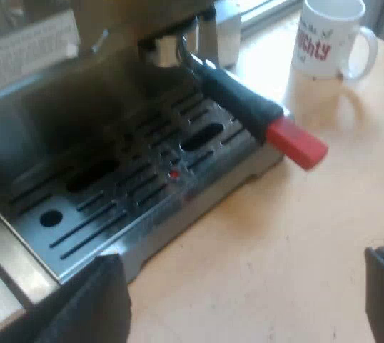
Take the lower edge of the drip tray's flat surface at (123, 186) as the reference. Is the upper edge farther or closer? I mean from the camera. farther
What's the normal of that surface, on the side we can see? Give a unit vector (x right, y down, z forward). x=0.02, y=-0.63, z=-0.78
